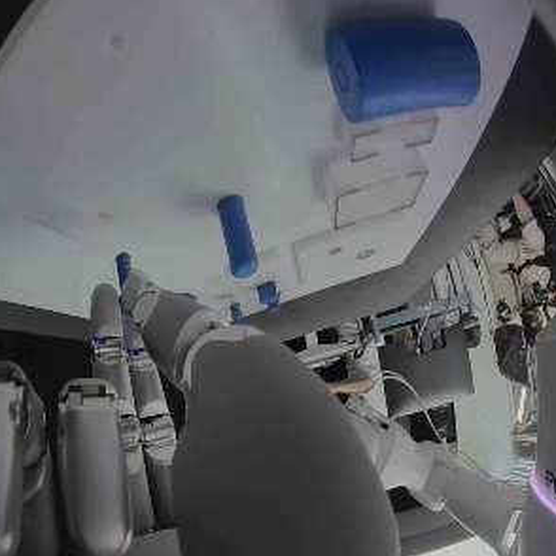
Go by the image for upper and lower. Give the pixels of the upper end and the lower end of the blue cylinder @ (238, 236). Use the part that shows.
(227, 196) and (248, 276)
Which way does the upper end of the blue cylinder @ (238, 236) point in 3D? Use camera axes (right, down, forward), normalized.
[-0.28, -0.89, 0.35]
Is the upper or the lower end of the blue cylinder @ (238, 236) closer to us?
The lower end
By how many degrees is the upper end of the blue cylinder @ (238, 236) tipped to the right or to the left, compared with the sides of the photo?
To the left by 14 degrees
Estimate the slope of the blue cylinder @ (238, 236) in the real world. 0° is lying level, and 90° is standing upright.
88 degrees
